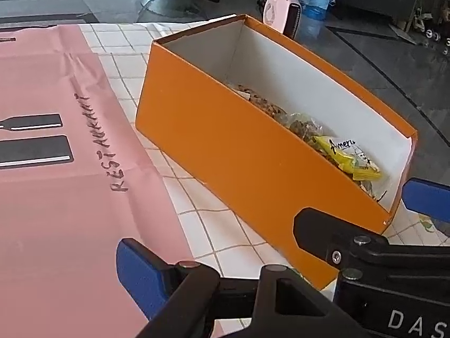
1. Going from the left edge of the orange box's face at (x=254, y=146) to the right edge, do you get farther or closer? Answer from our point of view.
Closer
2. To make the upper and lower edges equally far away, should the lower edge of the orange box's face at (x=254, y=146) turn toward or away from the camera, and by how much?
Turn it 24 degrees toward the camera
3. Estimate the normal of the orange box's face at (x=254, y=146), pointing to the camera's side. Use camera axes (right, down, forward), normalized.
[-0.55, 0.39, -0.74]
